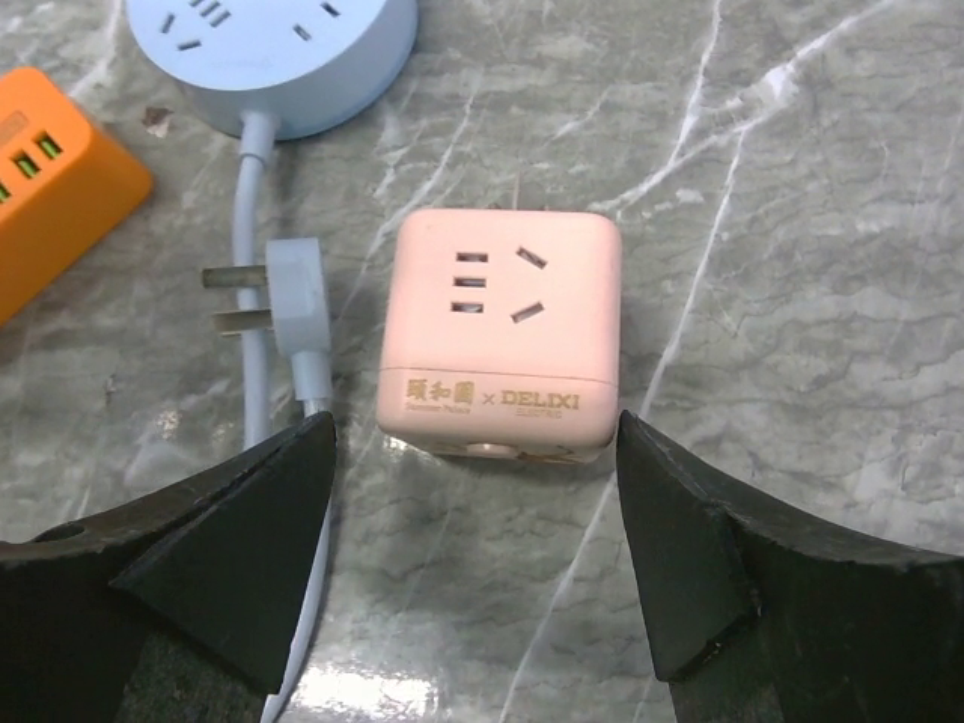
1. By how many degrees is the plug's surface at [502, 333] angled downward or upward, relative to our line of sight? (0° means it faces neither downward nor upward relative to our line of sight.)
18° up
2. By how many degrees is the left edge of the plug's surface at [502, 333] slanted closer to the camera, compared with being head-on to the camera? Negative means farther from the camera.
-5
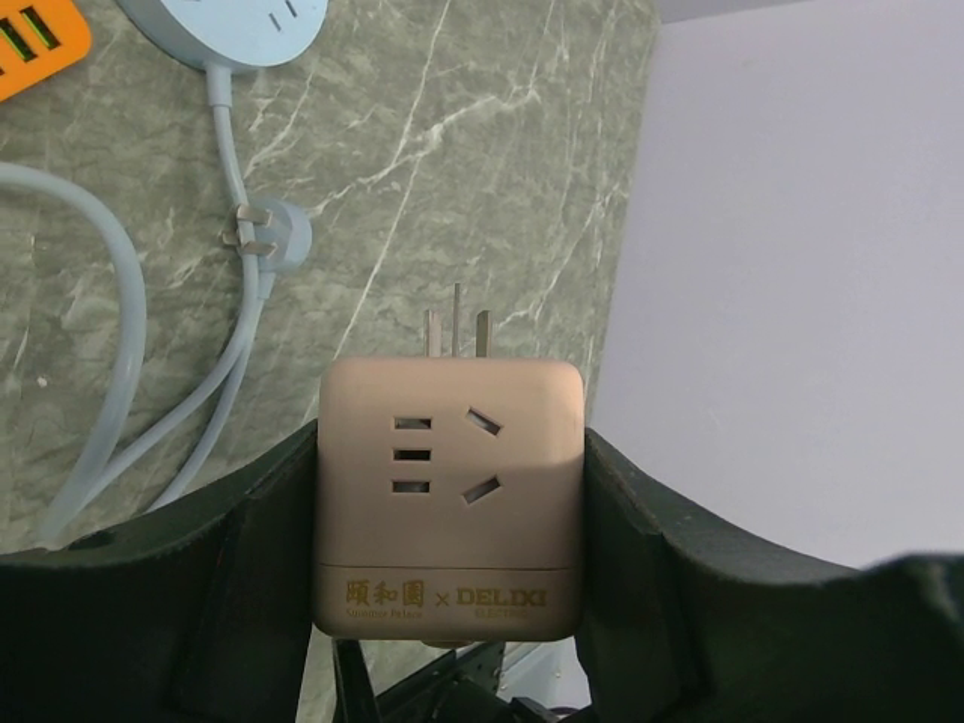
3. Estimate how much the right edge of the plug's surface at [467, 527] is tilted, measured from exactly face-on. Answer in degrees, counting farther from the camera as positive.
0
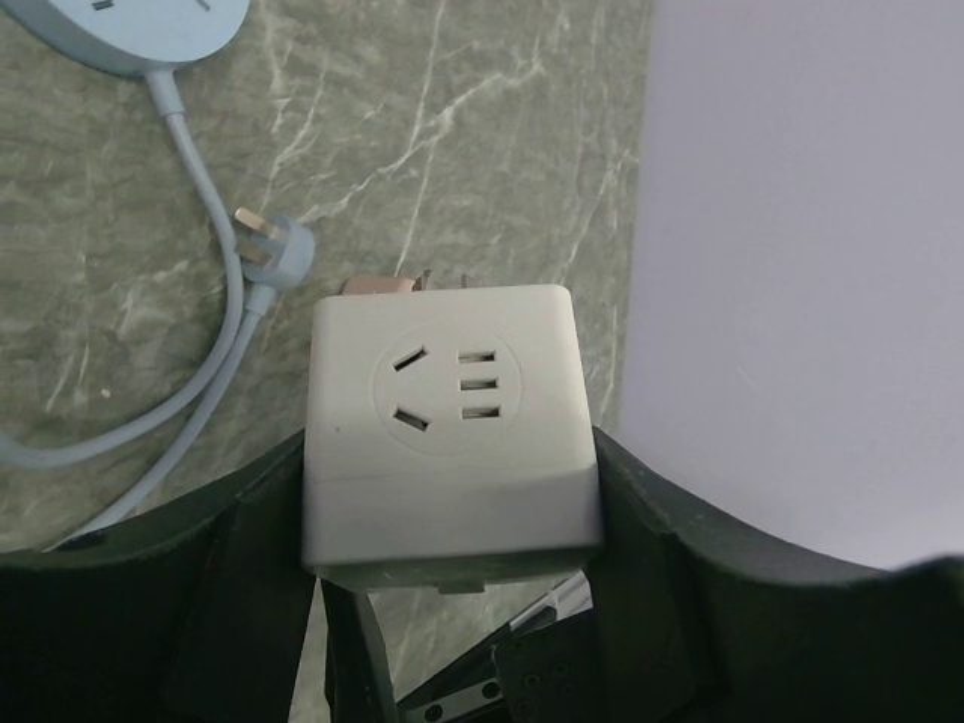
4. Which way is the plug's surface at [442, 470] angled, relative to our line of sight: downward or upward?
up
